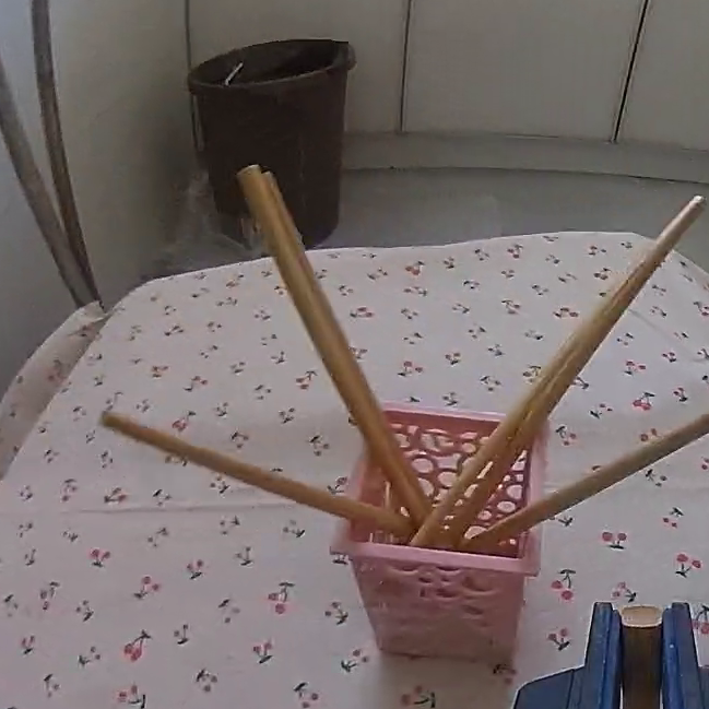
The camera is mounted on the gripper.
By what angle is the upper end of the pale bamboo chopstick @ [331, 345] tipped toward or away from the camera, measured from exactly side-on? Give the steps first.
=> Ends: upper [248, 166]; lower [427, 519]
Axis, lower to upper (right, down, forward): [-0.47, -0.87, -0.15]
Result: toward by 7°
